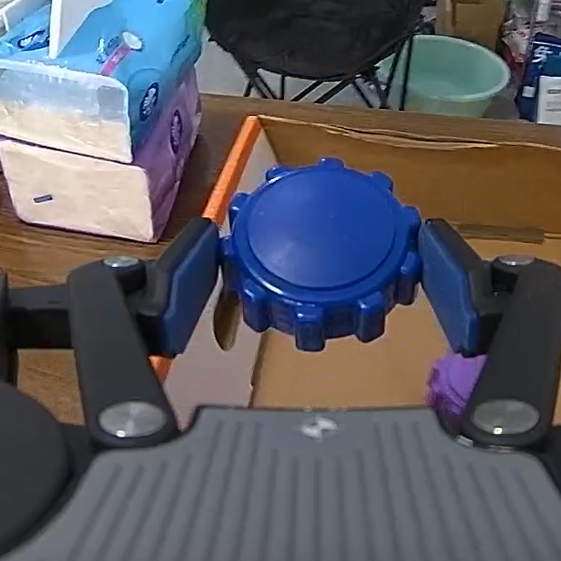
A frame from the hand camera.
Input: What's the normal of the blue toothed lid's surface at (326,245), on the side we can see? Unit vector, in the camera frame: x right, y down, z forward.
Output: x=-0.09, y=-0.48, z=-0.87
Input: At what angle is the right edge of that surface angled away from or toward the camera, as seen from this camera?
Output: 2 deg toward
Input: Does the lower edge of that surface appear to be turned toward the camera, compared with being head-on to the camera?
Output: yes
